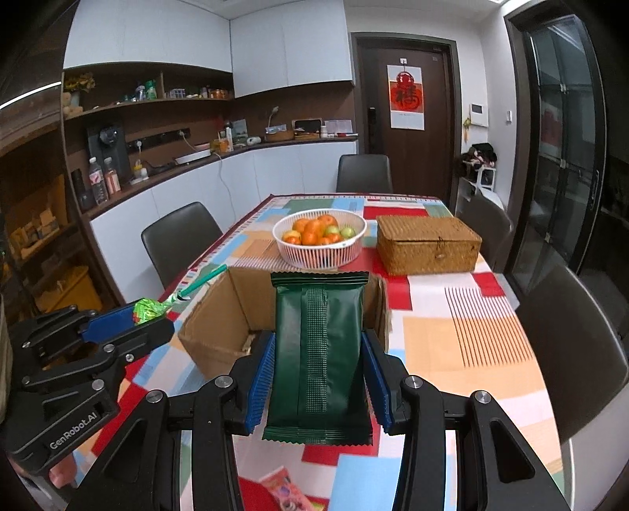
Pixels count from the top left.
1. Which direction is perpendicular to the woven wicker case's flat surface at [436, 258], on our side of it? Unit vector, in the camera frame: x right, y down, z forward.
(-0.04, 0.47, -0.88)
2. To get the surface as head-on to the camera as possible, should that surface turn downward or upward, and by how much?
Turn it upward by 31°
